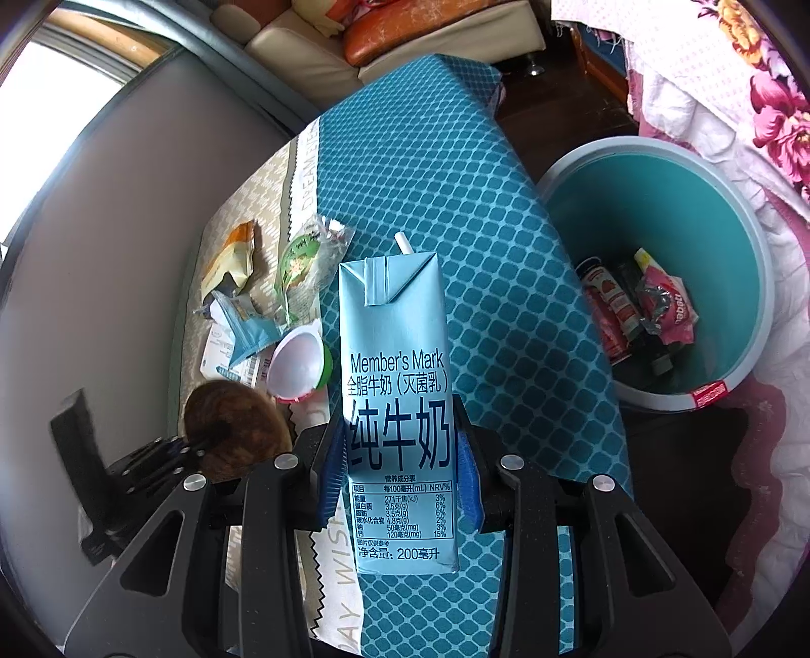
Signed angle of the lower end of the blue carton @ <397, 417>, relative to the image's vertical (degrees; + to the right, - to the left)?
3
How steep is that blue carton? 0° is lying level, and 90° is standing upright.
4°
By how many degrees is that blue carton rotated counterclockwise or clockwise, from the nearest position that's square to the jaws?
CCW by 4°
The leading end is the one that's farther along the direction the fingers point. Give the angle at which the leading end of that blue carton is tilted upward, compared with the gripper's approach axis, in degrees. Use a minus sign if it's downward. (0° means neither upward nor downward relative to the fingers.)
60
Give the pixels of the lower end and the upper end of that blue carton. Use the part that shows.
<408, 576> and <388, 254>
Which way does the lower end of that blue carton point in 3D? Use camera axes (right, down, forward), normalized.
[0.06, 0.97, -0.25]
